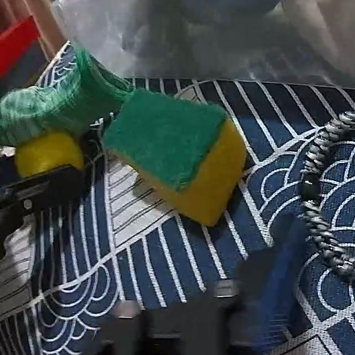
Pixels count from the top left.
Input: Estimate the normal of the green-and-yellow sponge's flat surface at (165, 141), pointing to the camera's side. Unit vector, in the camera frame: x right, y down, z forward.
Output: (-0.55, -0.46, -0.70)
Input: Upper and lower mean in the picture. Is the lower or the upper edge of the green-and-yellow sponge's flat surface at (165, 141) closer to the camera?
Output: lower
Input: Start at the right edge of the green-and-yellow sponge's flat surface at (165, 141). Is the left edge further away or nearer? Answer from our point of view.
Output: further away
